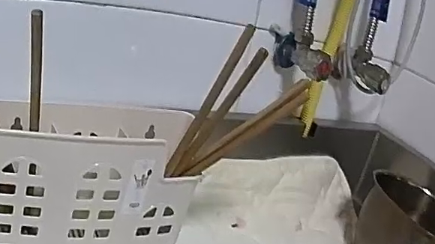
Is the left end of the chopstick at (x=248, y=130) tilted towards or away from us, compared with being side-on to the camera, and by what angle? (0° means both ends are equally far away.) 13 degrees away
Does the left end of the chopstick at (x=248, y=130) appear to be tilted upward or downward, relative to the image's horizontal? down
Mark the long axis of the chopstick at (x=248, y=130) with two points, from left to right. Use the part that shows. (x=183, y=175) and (x=311, y=84)
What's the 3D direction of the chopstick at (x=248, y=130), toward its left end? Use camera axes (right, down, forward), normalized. (-0.79, 0.55, 0.26)
